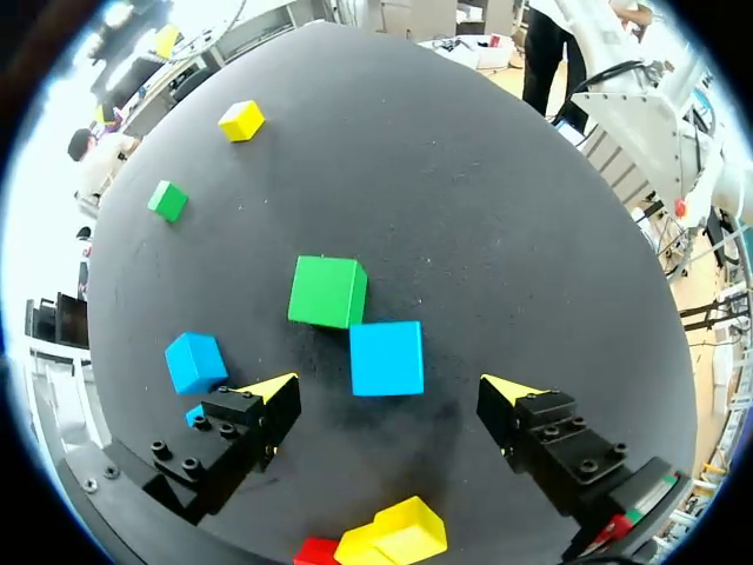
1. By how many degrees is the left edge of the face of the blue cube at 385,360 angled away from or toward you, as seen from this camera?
6 degrees away
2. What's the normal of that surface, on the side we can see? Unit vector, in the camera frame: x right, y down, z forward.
[-0.13, -0.27, -0.95]
